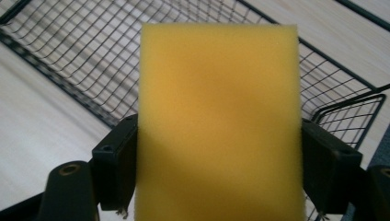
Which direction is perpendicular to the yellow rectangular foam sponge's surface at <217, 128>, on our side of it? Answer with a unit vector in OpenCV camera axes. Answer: x=0.02, y=-0.07, z=-1.00
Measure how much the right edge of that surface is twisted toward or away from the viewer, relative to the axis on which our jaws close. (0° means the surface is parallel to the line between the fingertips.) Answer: 1 degree away.
